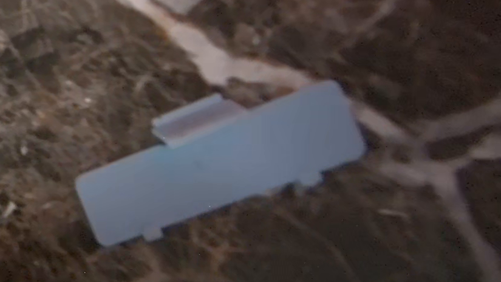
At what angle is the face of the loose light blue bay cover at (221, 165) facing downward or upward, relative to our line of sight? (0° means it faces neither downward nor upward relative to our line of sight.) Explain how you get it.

Normal (right, down, forward): x=0.47, y=0.11, z=-0.87
Result: Downward by 10°

